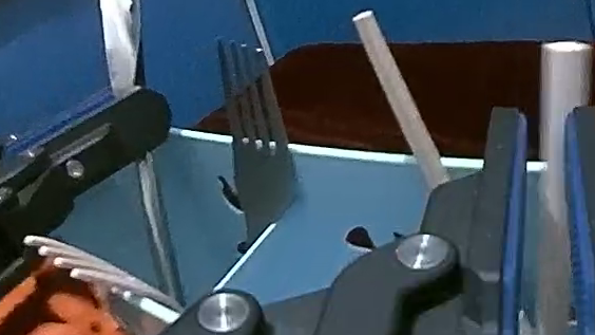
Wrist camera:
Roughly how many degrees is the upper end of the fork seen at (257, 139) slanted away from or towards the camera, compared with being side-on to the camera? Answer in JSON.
{"direction": "towards", "degrees": 26}

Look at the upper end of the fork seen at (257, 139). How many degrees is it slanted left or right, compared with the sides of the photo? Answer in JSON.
{"direction": "left", "degrees": 9}

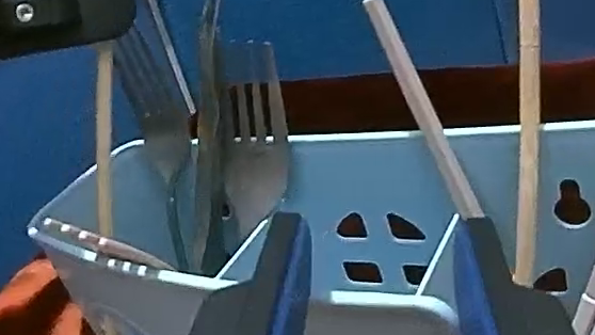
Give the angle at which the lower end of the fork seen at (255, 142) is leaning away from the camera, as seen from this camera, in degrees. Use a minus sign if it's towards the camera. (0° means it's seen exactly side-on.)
26

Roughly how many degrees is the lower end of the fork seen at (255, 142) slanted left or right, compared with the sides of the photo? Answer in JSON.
{"direction": "left", "degrees": 1}

